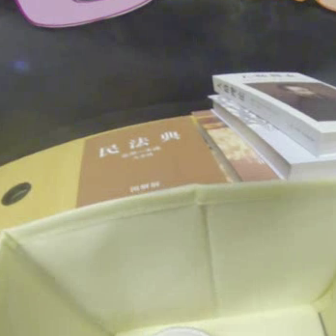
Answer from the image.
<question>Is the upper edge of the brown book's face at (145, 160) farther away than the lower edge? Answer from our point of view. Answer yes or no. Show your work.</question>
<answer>Normal (right, down, forward): (-0.20, -0.78, -0.59)
Result: Yes</answer>
